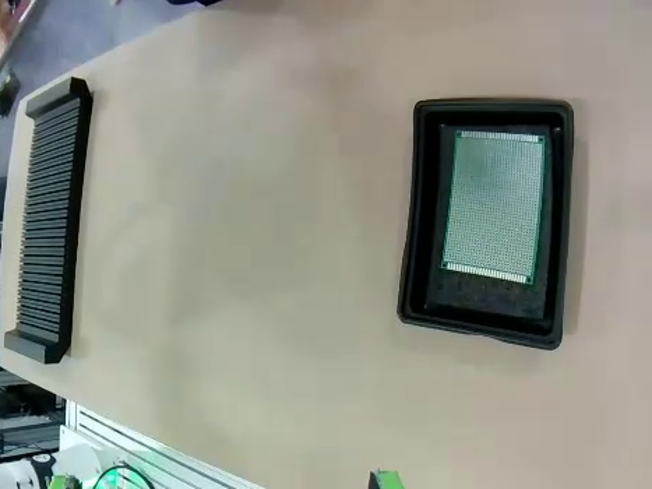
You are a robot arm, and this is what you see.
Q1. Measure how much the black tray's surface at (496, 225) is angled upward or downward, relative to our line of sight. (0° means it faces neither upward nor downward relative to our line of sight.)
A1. 10 degrees upward

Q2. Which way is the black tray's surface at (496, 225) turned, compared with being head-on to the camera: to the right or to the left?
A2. To the left

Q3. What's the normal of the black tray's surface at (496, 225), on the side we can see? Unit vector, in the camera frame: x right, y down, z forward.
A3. (-0.52, -0.12, -0.85)

